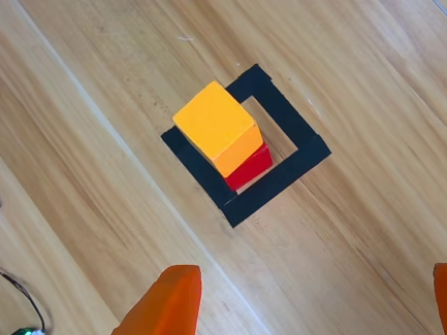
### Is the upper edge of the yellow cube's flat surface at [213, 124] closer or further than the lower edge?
further

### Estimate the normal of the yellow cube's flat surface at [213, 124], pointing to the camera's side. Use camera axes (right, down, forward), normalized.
(-0.21, -0.32, -0.93)

